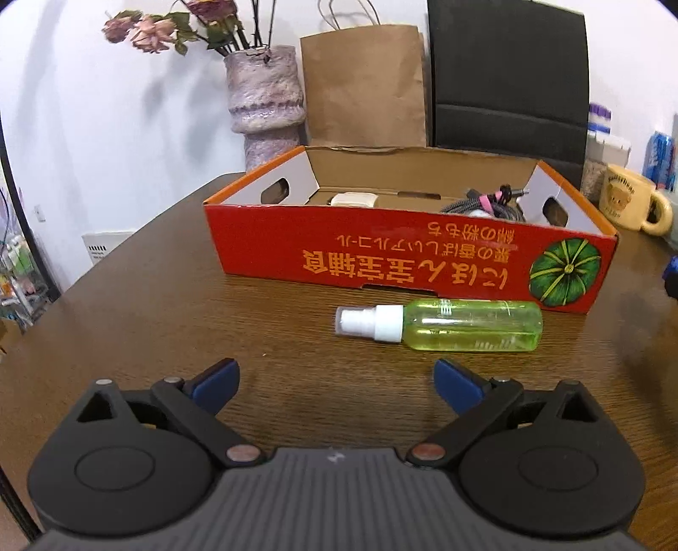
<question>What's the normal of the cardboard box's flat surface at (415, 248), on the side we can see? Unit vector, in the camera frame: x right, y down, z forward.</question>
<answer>(-0.28, 0.58, -0.76)</answer>
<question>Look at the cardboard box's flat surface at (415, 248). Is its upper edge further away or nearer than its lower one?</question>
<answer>Nearer.</answer>
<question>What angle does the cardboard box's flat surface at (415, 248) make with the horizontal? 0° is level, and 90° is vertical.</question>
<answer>87°.</answer>
